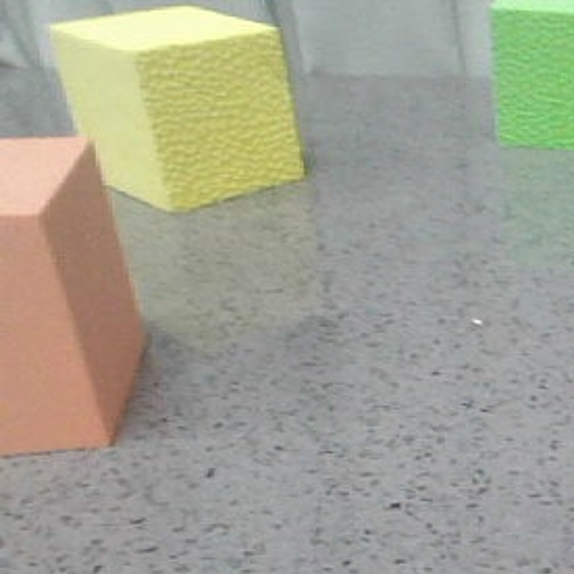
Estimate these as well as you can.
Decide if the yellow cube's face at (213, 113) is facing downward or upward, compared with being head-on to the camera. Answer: Down.
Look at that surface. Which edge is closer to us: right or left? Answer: Left.
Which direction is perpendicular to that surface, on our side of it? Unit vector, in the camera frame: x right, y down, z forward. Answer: (0.56, 0.26, -0.79)
